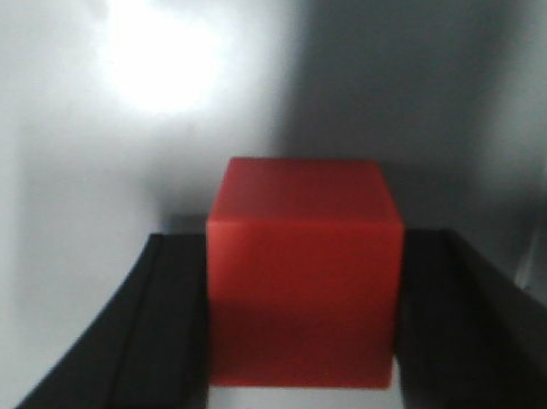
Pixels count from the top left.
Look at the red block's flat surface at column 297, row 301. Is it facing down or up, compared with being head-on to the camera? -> Down
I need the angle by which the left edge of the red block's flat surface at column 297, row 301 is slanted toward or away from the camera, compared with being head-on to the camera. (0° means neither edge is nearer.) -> 2 deg toward
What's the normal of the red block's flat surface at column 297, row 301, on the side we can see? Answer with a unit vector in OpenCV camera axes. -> x=-0.01, y=0.36, z=-0.93
